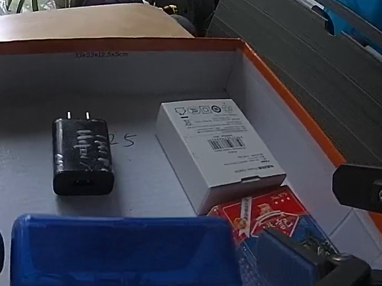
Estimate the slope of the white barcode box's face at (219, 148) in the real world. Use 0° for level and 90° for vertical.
2 deg
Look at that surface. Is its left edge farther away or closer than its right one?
closer
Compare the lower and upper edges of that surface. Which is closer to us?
the lower edge
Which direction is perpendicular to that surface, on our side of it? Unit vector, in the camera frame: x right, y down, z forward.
[0.27, -0.71, -0.65]
